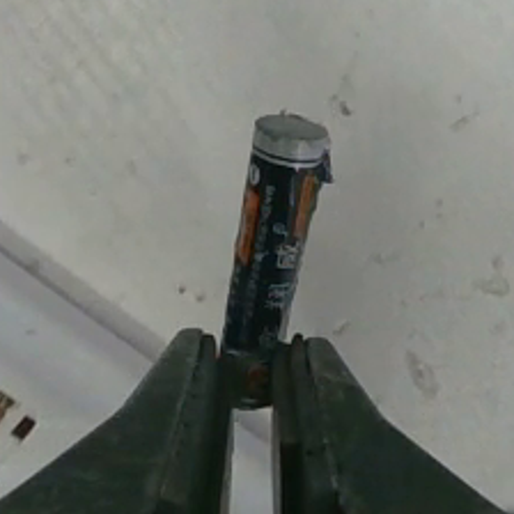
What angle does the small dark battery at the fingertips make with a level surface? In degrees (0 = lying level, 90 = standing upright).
5°
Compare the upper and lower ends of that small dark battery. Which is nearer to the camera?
Upper
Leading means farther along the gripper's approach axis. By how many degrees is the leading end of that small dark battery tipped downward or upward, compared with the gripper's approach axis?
65° up
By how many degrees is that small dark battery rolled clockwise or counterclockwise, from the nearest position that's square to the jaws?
13° CW
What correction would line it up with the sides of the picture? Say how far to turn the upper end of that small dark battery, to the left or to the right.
Turn it 13° left
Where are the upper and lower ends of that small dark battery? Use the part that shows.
(300, 117) and (233, 406)
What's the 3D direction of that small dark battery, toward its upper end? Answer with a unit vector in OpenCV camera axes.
x=0.20, y=-0.87, z=-0.44
